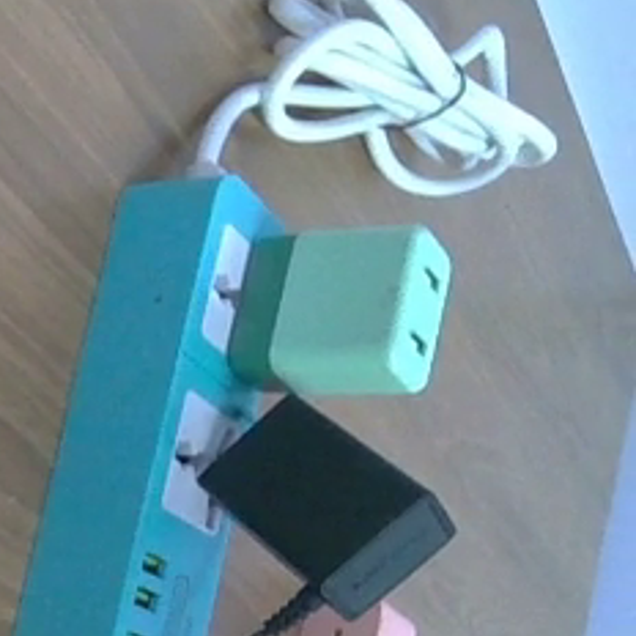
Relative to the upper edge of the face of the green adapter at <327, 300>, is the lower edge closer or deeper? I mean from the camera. Closer
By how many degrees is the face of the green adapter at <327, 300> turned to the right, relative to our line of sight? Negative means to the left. -24
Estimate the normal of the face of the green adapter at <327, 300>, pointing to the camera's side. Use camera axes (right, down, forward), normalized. [-0.37, -0.39, -0.84]
